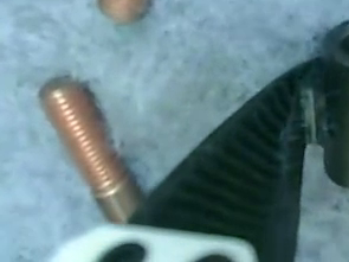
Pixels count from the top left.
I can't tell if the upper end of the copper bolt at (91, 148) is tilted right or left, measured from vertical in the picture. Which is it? left
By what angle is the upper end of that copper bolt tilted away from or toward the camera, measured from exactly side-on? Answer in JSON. {"direction": "toward", "degrees": 29}
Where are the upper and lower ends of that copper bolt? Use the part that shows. (54, 78) and (129, 219)
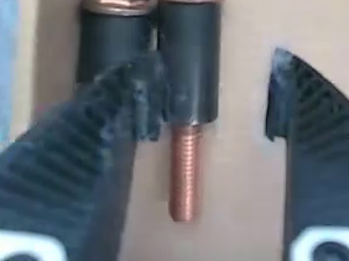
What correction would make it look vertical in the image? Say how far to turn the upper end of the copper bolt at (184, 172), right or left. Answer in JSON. {"turn": "none", "degrees": 0}
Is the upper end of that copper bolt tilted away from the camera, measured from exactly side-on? no
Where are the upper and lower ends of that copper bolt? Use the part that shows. (185, 125) and (184, 222)
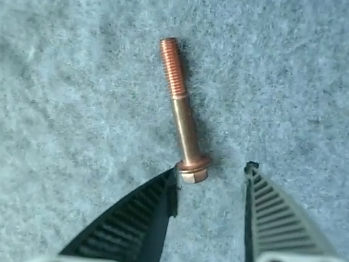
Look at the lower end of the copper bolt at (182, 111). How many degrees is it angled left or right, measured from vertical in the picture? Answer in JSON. {"direction": "right", "degrees": 13}
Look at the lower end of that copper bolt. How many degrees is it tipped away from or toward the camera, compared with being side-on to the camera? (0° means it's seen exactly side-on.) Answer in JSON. {"direction": "away", "degrees": 12}
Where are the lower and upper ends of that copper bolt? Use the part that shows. (198, 182) and (166, 38)
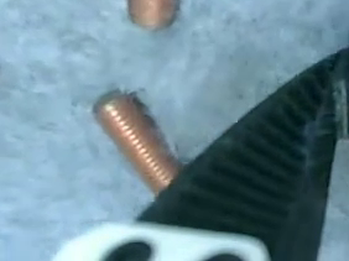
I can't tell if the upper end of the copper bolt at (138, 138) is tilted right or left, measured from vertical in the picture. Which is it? left
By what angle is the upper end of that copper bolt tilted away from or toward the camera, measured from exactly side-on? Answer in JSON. {"direction": "toward", "degrees": 23}
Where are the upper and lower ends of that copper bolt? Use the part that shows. (107, 93) and (170, 184)
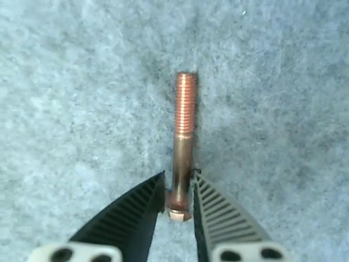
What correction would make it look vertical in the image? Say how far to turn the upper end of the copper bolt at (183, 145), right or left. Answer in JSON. {"turn": "left", "degrees": 4}
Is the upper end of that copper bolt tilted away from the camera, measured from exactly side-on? no
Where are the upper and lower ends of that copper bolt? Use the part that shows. (187, 72) and (178, 220)
